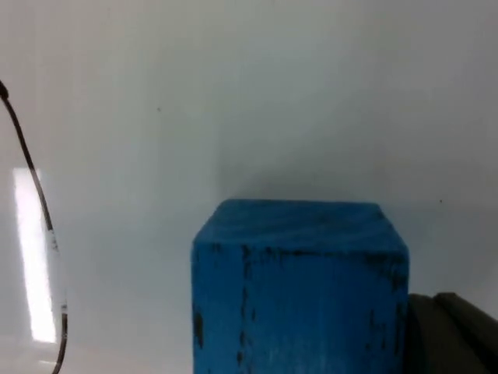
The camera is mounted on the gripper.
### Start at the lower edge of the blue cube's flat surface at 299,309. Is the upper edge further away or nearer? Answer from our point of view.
nearer

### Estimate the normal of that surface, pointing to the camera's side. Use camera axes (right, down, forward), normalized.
(-0.15, 0.09, -0.98)

